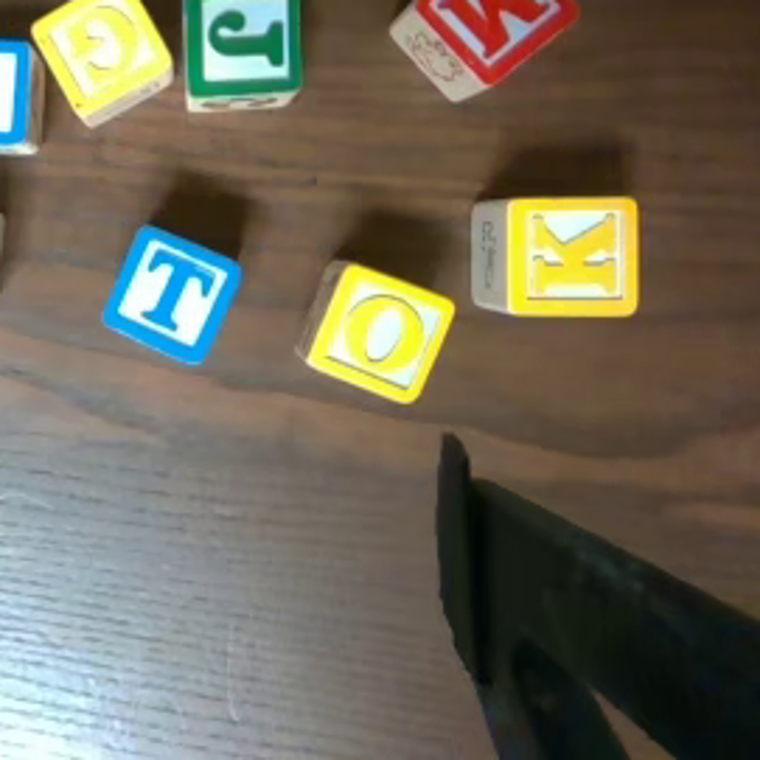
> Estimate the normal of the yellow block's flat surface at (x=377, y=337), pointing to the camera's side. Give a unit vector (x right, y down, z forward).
[0.18, 0.15, -0.97]
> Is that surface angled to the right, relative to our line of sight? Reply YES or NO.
YES
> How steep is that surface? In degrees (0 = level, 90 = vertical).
1 degree.
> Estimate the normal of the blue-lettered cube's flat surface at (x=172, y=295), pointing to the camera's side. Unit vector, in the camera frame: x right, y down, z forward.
[0.18, 0.15, -0.97]
